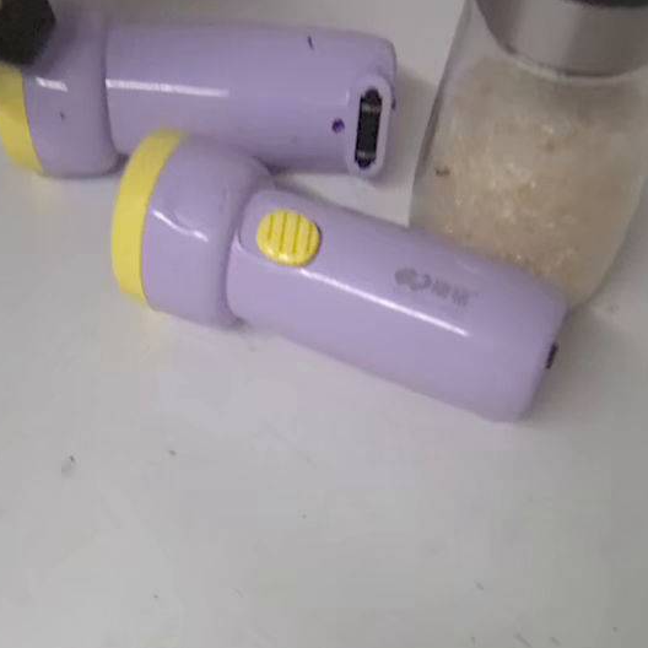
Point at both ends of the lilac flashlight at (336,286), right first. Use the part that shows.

(551,364) and (116,205)

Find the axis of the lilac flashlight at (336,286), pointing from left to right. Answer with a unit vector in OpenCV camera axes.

x=0.93, y=0.31, z=-0.21

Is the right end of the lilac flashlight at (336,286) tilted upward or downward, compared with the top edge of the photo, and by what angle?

down by 20°

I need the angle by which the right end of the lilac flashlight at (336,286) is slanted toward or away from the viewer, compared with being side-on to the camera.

toward by 13°

